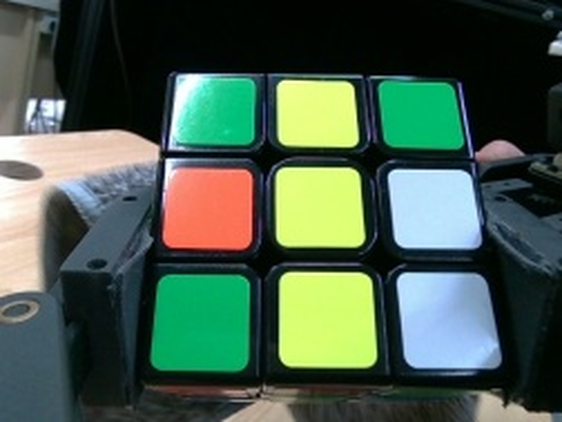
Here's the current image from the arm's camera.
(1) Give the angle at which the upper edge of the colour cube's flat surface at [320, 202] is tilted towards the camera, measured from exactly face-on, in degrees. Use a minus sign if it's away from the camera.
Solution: -24
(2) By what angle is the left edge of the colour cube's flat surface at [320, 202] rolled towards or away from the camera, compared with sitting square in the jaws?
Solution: Away from the camera by 2 degrees.
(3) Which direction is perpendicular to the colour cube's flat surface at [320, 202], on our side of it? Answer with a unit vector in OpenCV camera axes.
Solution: [0.01, -0.39, -0.92]
